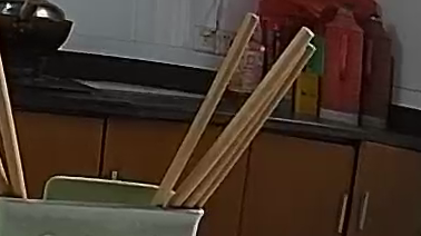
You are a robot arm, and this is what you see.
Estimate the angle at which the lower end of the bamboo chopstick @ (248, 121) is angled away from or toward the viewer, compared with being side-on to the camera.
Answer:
8 deg away
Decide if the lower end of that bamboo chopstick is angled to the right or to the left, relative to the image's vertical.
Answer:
left
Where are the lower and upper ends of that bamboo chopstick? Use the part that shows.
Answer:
(180, 209) and (311, 32)
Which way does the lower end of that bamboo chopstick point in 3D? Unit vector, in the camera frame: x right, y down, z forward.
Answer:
[-0.61, 0.78, 0.16]
